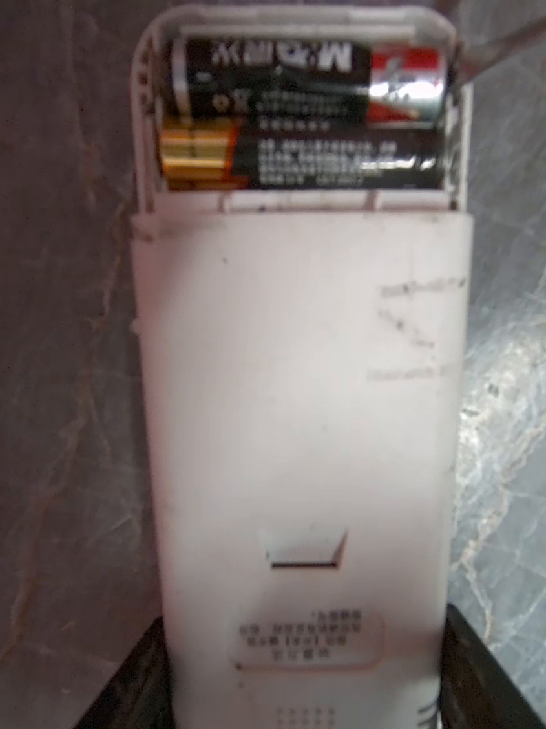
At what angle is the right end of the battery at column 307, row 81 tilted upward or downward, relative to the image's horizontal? 2° down.
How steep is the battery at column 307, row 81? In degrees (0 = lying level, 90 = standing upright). 3°.
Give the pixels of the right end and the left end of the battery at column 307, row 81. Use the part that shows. column 447, row 86 and column 166, row 76
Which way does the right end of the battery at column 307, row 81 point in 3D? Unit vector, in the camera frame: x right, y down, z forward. (1.00, 0.00, -0.03)
